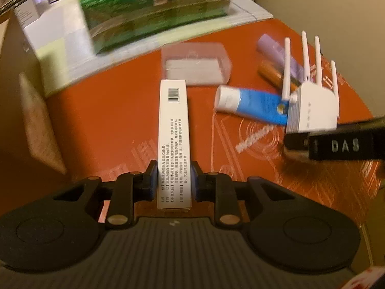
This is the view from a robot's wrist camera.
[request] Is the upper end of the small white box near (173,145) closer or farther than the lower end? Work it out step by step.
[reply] Ends: upper (173,80); lower (174,210)
Axis, lower to upper (right, down, forward): x=-0.05, y=-0.91, z=0.41
Result: farther
